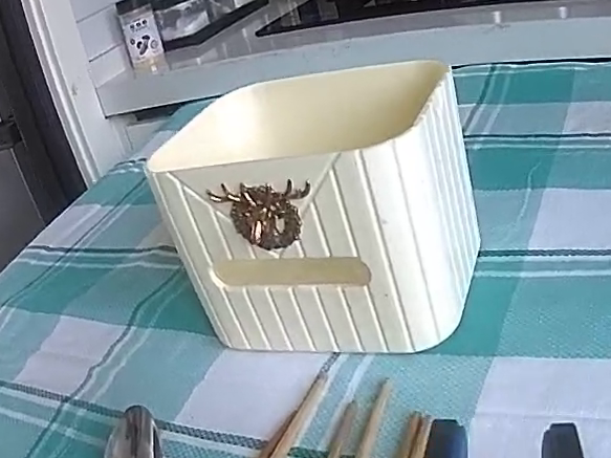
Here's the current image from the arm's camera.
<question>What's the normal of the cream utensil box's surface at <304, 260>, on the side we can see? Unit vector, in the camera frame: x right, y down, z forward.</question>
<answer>x=-0.35, y=0.56, z=-0.75</answer>
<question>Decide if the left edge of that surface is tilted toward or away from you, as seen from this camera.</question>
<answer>Away from me.</answer>
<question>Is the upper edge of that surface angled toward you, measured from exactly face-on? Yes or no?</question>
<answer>Yes.</answer>
